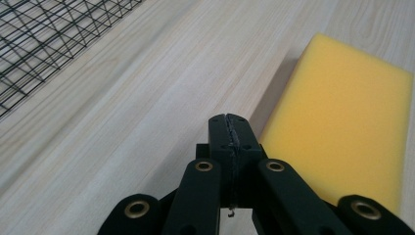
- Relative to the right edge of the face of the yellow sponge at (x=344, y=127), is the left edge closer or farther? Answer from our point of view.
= closer
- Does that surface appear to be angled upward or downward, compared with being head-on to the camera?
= upward
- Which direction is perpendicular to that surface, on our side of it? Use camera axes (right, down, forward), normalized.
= (0.08, -0.45, -0.89)
